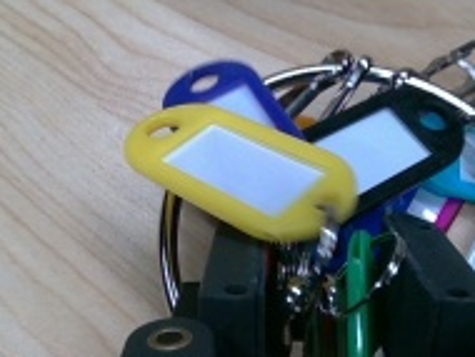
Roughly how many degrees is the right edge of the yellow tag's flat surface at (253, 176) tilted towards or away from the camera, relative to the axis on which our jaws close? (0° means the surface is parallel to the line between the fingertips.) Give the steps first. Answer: Normal (right, down, forward): (-0.10, -0.51, -0.86)
Line between the fingertips: (1.00, 0.00, -0.07)
Result: Towards the camera by 2 deg
